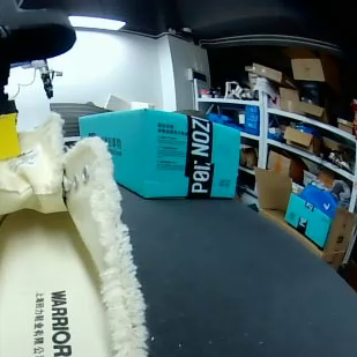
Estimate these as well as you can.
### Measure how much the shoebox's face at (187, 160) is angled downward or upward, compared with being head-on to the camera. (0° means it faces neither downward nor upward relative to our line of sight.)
Downward by 12 degrees

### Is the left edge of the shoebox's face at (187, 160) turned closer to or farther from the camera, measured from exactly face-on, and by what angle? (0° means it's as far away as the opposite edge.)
Closer to the camera by 40 degrees

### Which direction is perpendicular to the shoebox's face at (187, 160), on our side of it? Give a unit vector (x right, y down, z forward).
(0.60, 0.23, -0.77)

